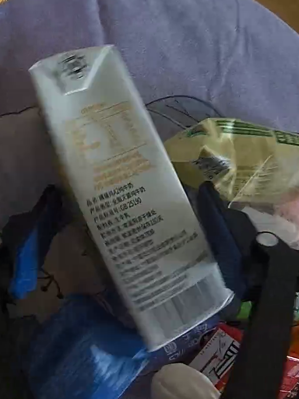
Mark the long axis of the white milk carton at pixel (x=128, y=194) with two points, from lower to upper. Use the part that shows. (x=196, y=333) and (x=66, y=48)
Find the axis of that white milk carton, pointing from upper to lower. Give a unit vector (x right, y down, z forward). x=0.42, y=0.91, z=0.07
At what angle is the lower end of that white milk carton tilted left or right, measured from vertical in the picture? 25° right
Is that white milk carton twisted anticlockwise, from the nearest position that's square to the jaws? yes
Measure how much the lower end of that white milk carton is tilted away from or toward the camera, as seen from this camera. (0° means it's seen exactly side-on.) 2° away
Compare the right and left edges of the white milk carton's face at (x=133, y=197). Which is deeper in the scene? right
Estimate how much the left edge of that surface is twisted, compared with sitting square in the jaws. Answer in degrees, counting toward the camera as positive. 10
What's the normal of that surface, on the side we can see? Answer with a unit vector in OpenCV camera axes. x=0.25, y=-0.04, z=-0.97
